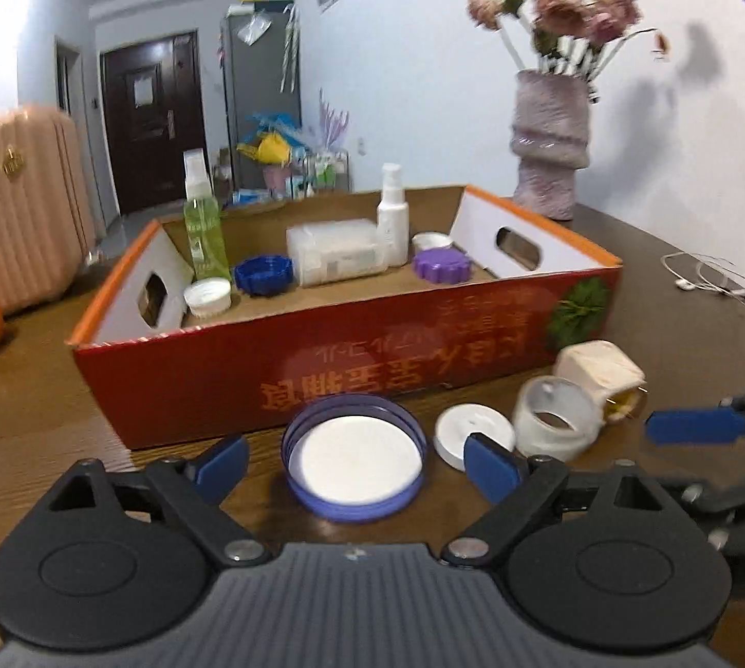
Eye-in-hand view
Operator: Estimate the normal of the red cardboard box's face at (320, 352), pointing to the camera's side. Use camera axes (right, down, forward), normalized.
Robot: (0.31, 0.55, -0.77)
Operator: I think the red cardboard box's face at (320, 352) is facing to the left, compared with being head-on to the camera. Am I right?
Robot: no
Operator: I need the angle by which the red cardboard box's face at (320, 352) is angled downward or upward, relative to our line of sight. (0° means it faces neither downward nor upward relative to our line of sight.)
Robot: down by 37°
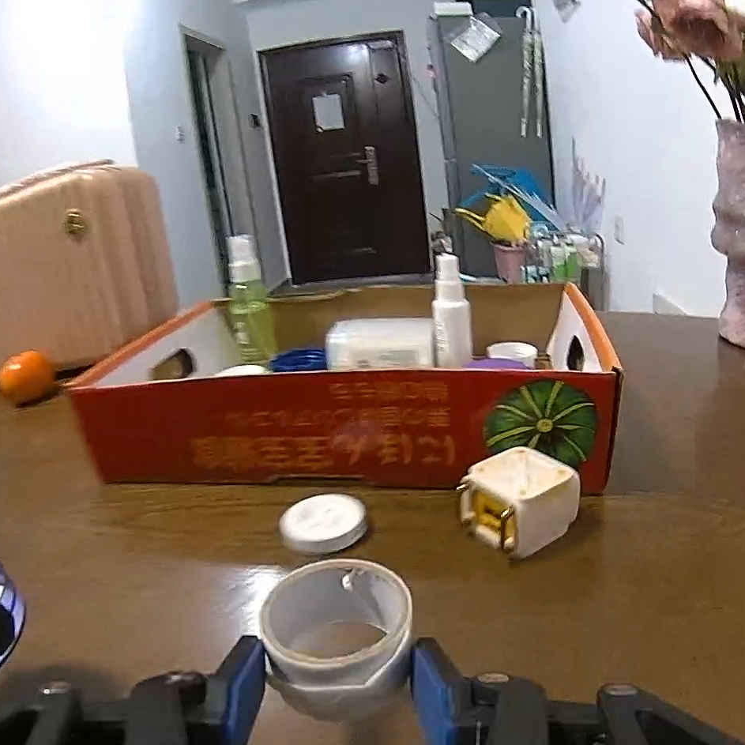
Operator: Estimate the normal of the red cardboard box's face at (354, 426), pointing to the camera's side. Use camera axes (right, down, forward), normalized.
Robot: (-0.20, 0.38, -0.90)
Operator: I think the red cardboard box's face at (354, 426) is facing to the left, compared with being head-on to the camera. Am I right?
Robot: yes
